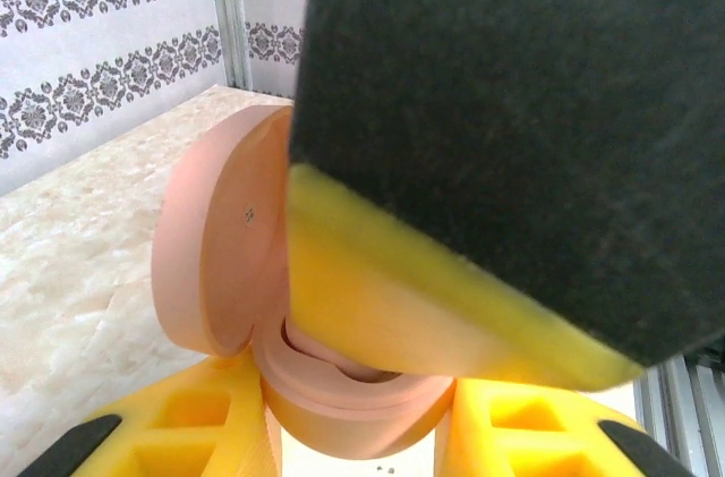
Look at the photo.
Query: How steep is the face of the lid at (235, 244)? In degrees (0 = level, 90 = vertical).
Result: 89 degrees.
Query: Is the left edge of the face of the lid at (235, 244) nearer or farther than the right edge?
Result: Nearer.
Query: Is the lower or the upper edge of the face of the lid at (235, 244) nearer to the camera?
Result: Upper.
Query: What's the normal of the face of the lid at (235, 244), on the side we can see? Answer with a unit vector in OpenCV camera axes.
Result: x=0.99, y=0.09, z=-0.09
